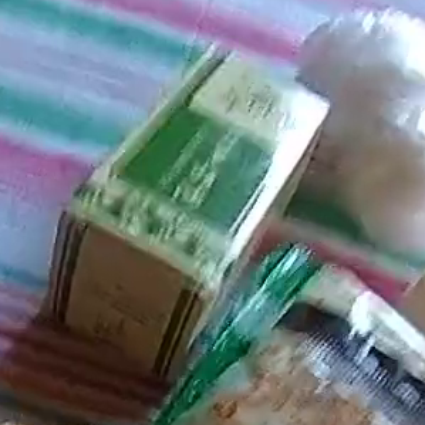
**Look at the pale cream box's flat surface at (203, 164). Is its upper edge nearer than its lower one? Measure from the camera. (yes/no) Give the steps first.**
Normal (right, down, forward): [0.30, -0.68, -0.67]
Result: No.

